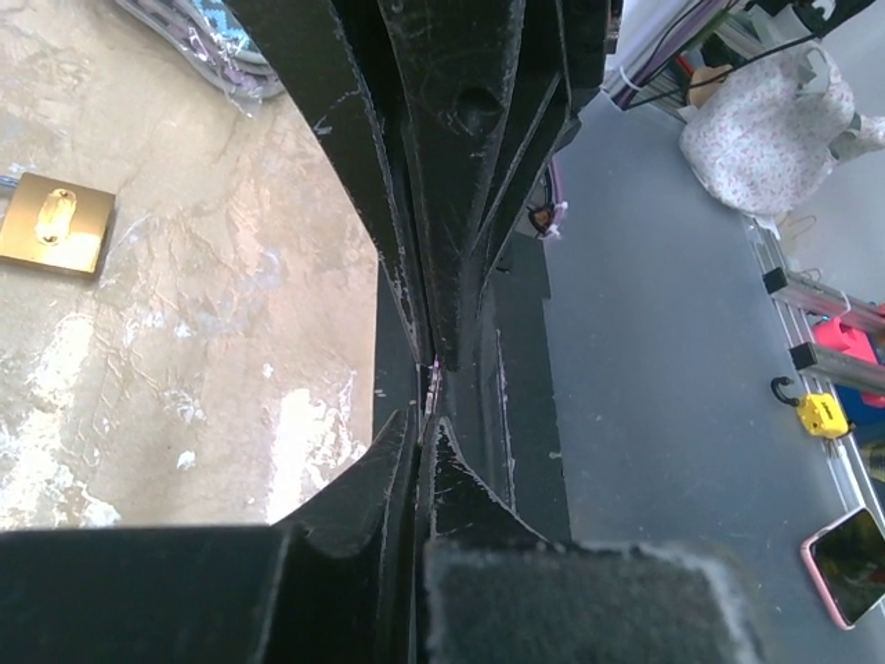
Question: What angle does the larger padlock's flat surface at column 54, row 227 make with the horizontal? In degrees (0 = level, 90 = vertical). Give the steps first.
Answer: Normal (right, down, forward): [0.48, -0.39, -0.79]
Up: [0.47, -0.43, -0.77]
Result: 3 degrees

